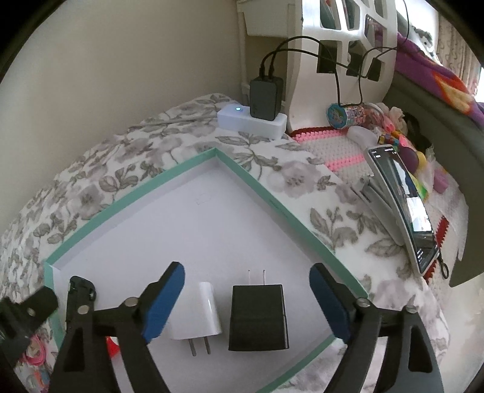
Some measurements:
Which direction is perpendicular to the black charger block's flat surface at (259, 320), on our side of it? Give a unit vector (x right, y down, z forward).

(-0.03, -0.67, -0.74)

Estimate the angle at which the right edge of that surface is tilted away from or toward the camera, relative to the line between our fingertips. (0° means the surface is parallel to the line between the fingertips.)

1 deg toward

